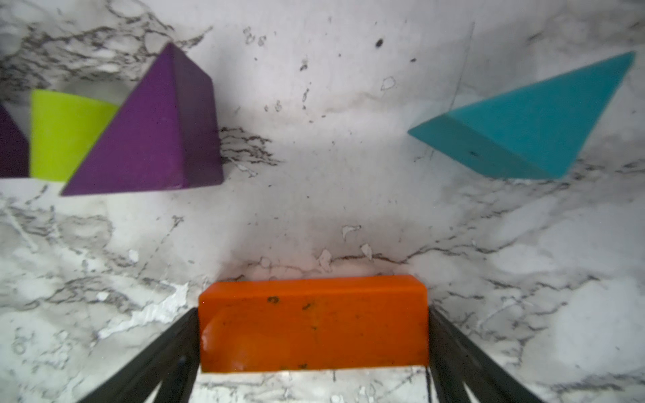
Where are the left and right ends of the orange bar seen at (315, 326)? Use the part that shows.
(193, 335) and (433, 317)
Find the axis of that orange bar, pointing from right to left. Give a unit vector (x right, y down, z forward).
x=-1.00, y=0.07, z=-0.02
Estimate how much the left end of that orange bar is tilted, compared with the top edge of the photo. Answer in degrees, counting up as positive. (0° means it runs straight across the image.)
-4
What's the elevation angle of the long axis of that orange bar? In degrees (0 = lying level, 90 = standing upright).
1 degree.
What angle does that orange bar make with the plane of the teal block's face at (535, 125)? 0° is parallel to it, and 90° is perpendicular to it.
1 degree.
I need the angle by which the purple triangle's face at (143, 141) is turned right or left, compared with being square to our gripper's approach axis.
Right by 1 degree.
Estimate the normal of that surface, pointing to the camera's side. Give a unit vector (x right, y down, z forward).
x=0.03, y=0.08, z=-1.00
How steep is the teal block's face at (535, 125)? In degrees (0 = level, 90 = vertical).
1 degree.
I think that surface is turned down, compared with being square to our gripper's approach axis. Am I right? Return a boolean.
False
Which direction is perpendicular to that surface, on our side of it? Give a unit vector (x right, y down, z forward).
x=0.02, y=0.11, z=-0.99
